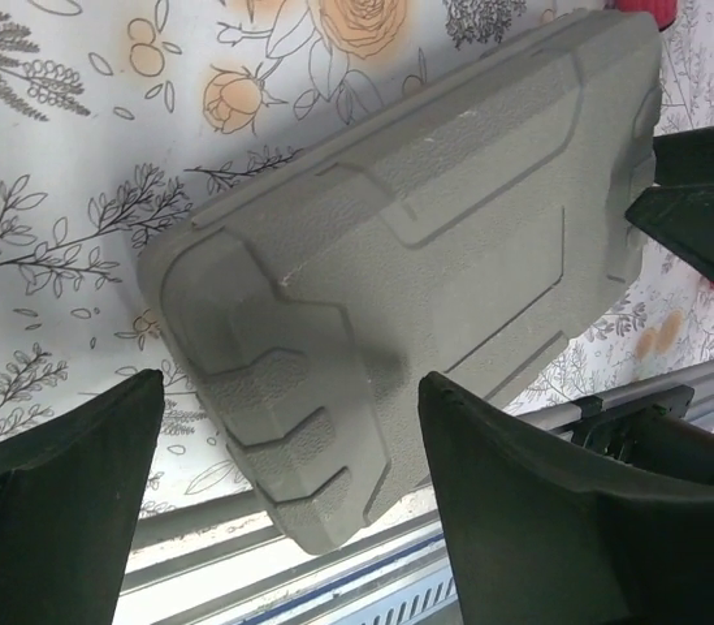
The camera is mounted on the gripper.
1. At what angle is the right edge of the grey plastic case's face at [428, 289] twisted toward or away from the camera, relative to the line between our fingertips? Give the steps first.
Normal (right, down, forward): [0.63, 0.32, -0.71]
Line between the fingertips: [0.99, 0.00, 0.12]
Result: 33 degrees away.
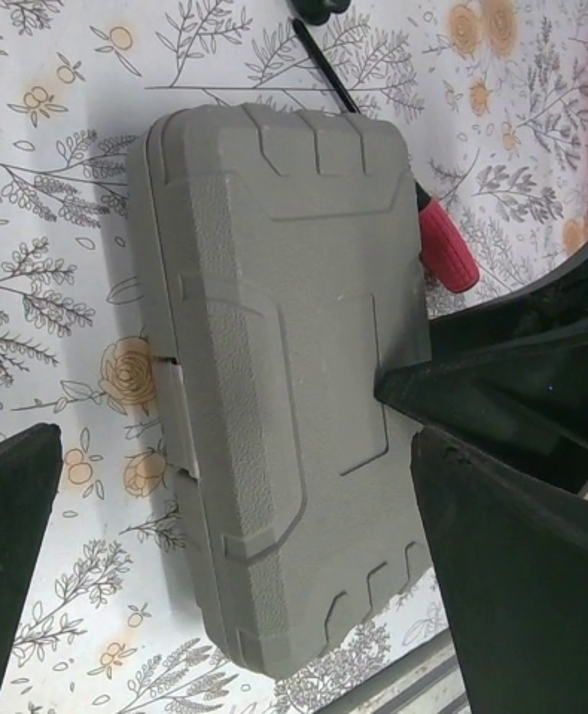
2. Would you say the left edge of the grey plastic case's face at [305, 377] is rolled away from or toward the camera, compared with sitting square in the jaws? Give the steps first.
Normal (right, down, forward): [0.66, 0.02, -0.75]
Line between the fingertips: [1.00, 0.00, 0.09]
Result: Toward.
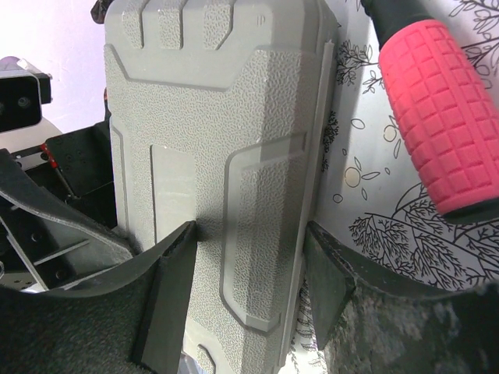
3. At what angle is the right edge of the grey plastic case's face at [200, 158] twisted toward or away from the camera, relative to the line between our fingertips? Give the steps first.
Normal (right, down, forward): [-0.61, 0.20, -0.77]
Line between the fingertips: [1.00, 0.00, -0.02]
Result: 36 degrees toward.
